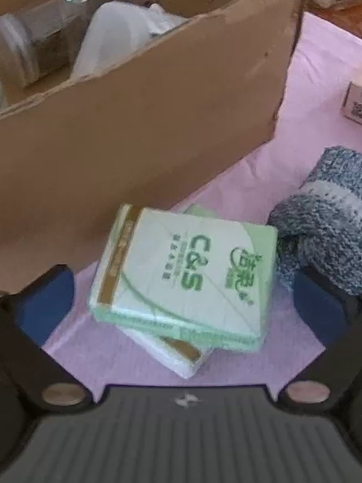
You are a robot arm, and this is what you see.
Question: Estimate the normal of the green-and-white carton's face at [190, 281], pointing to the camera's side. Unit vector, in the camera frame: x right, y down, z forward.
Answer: [-0.03, -0.51, -0.86]

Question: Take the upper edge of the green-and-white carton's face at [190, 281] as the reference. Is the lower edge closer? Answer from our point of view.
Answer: Yes

